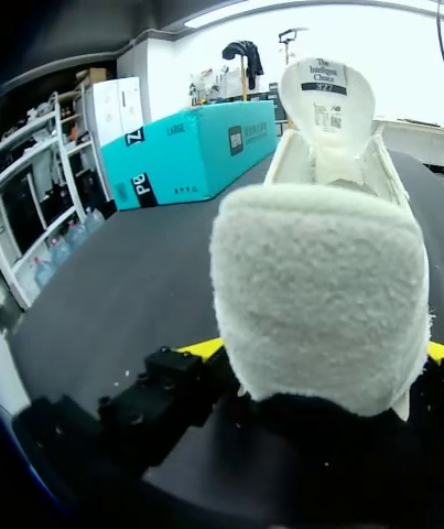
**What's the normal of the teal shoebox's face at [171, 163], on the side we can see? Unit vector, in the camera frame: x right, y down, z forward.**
x=-0.40, y=0.65, z=-0.65

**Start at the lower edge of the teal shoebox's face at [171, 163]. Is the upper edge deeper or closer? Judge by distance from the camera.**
closer

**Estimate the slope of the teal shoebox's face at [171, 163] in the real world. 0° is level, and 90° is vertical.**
89 deg

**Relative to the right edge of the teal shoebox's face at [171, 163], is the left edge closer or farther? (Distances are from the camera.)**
farther

